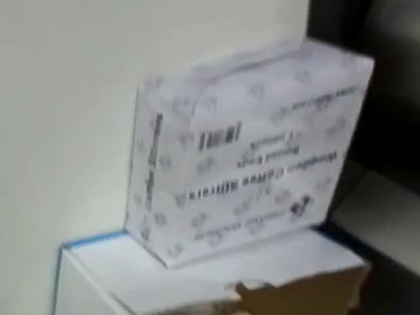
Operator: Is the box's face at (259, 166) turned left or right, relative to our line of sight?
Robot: right
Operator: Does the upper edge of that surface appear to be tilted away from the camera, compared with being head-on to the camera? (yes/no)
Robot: no
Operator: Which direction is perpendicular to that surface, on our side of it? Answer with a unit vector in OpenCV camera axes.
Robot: x=0.54, y=0.43, z=-0.72
